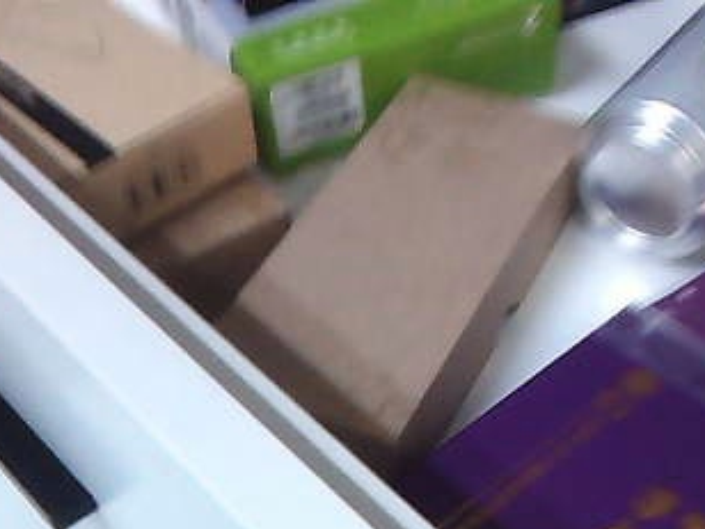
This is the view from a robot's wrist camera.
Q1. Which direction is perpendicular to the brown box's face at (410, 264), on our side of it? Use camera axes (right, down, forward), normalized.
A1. x=-0.06, y=-0.75, z=-0.66

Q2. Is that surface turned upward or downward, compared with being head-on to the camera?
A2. Upward

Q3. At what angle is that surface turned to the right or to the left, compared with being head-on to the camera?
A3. 2° to the left

